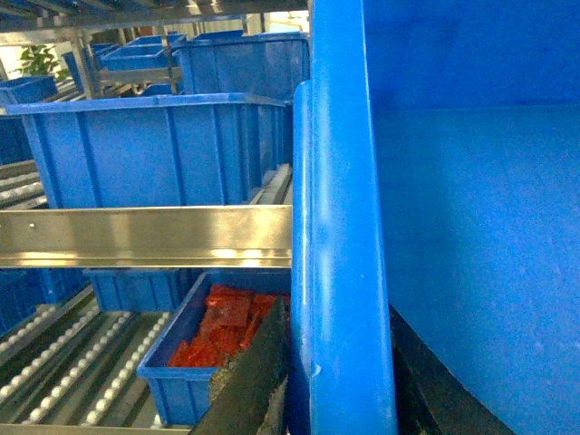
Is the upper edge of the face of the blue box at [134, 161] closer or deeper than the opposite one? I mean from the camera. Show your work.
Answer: Normal (right, down, forward): x=-0.09, y=0.44, z=-0.89
Result: closer
